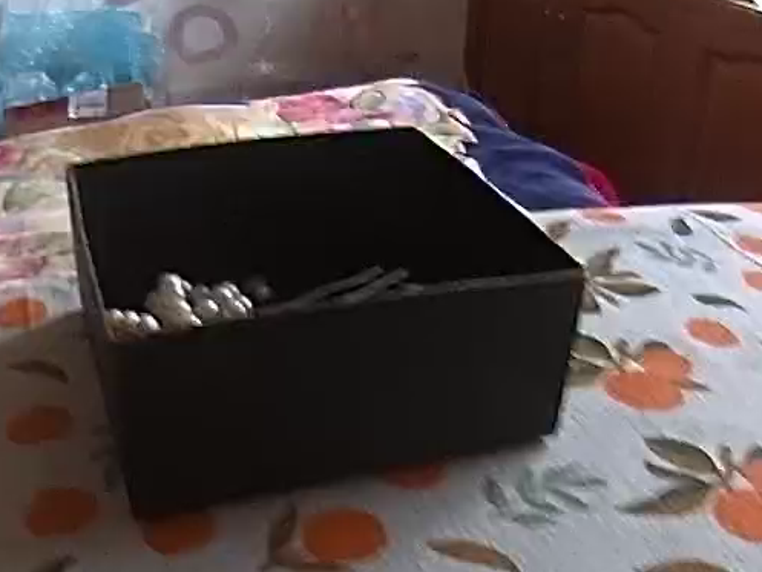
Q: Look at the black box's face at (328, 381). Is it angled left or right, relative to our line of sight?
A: right
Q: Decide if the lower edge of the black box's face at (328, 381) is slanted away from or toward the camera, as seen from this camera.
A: away
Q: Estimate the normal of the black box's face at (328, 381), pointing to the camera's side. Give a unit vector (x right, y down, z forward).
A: x=0.36, y=0.46, z=-0.81
